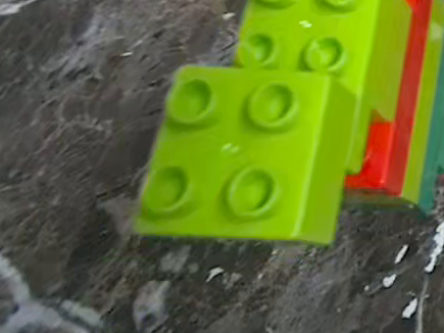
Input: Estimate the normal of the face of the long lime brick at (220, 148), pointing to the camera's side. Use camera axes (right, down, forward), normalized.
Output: [-0.35, -0.21, -0.91]
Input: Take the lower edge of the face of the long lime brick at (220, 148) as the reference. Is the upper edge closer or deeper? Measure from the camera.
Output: Deeper.
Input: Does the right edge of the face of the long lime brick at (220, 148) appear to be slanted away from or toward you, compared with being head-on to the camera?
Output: Toward me.
